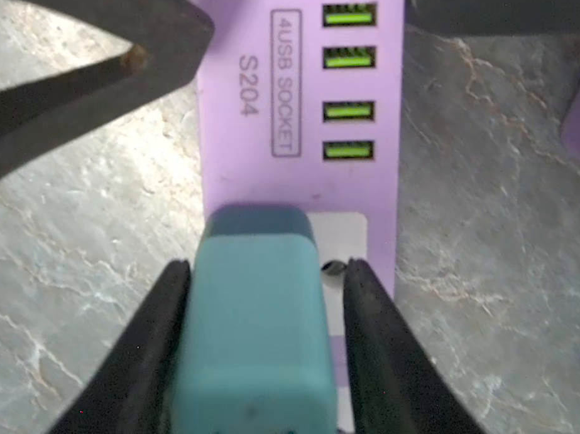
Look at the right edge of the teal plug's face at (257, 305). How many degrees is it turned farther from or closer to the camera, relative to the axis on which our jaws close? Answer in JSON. {"direction": "none", "degrees": 0}
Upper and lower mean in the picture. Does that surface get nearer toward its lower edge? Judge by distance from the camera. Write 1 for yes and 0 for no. 1
